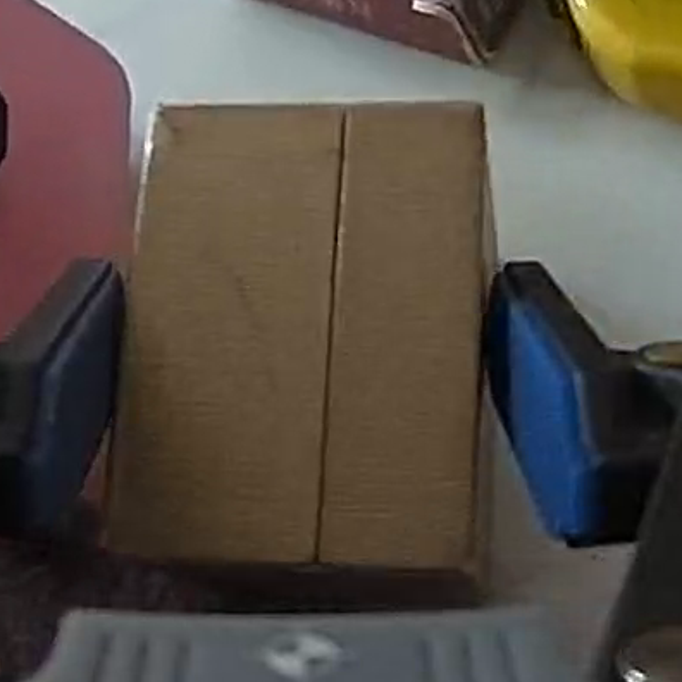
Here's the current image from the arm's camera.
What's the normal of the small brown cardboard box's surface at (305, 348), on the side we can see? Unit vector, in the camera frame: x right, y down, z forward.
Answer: x=-0.09, y=-0.25, z=-0.96
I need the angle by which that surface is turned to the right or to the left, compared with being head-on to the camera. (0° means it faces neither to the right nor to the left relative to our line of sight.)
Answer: 7 degrees left
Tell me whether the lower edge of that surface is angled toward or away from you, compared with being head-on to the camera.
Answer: toward
